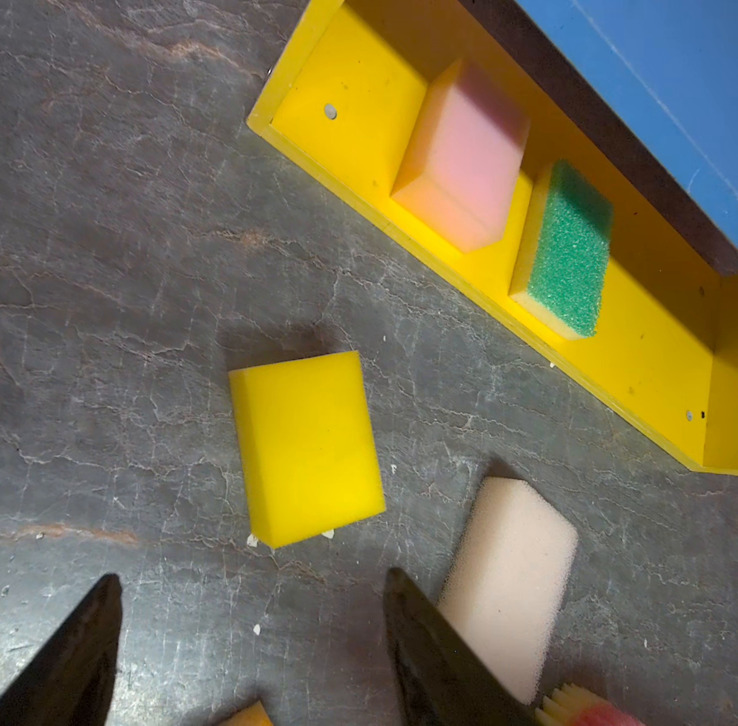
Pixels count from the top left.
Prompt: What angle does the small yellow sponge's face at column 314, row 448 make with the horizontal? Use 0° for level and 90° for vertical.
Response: 0°.

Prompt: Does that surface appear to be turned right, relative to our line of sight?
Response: Yep.

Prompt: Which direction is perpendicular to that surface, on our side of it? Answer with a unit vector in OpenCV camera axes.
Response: (0.60, -0.11, -0.79)

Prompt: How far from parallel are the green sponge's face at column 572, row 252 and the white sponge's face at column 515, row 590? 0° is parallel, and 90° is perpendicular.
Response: 1°.

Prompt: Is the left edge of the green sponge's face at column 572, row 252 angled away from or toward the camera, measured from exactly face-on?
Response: Toward.

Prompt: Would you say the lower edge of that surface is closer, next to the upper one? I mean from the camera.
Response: Yep.

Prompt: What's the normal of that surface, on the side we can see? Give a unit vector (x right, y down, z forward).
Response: (0.59, -0.10, -0.80)

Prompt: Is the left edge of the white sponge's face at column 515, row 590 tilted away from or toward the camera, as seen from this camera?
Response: Toward.

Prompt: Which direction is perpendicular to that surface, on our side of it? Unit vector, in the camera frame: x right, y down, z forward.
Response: (0.58, -0.12, -0.80)

